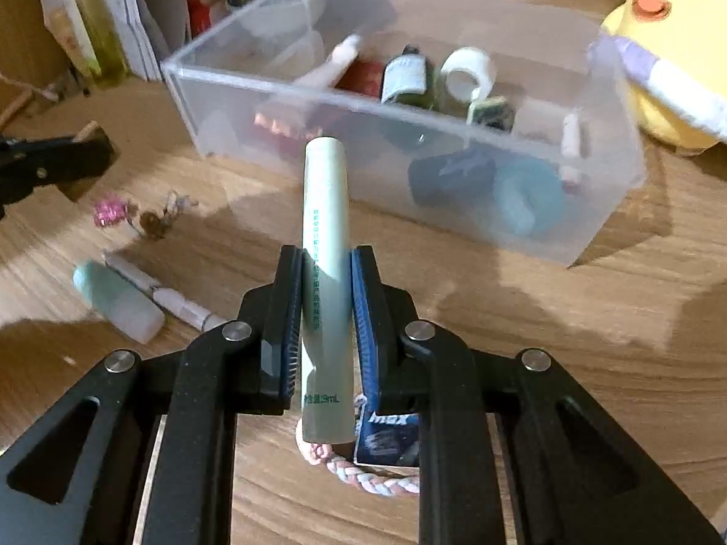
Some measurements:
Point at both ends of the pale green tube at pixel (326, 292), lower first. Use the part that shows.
(326, 445) and (326, 137)
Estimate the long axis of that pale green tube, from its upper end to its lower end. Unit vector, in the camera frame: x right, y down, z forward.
(0.04, 0.95, -0.30)
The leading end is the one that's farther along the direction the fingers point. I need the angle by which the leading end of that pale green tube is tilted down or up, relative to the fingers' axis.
Up by 41°.
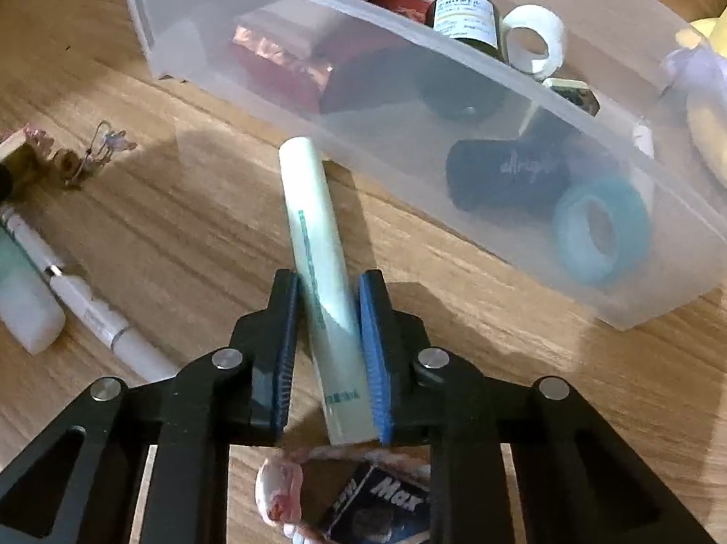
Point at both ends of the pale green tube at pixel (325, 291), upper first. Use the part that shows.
(296, 137) and (354, 443)
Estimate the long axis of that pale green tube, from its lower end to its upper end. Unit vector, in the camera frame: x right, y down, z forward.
(-0.22, -0.90, 0.37)
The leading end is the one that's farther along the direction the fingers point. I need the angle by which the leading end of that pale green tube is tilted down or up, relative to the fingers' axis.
Up by 39°.
